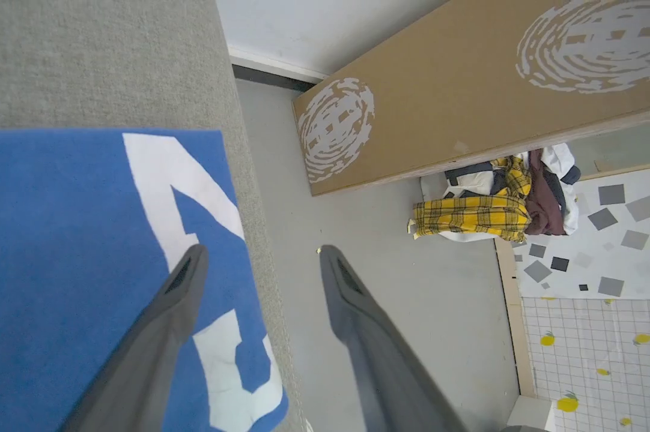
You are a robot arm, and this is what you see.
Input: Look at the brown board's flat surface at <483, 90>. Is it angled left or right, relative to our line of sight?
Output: left
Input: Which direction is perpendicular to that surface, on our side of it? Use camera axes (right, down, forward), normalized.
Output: x=-0.79, y=0.16, z=-0.59
